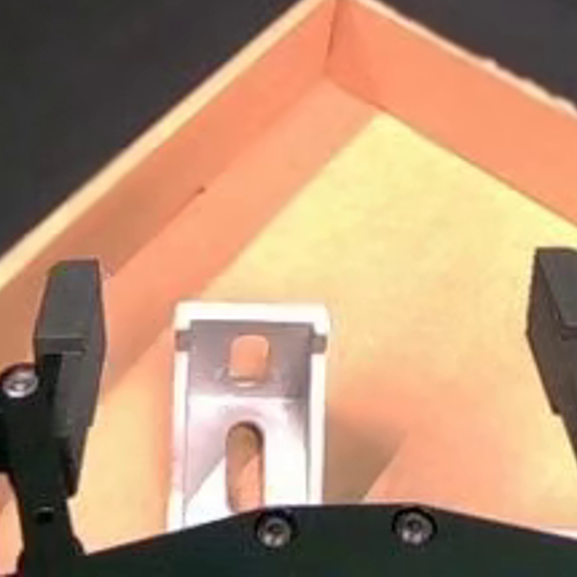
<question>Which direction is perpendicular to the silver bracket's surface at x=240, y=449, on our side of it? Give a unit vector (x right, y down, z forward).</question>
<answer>(0.14, -0.52, -0.84)</answer>
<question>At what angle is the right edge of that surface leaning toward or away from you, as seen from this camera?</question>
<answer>7° away</answer>
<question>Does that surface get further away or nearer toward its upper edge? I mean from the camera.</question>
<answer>Further away</answer>
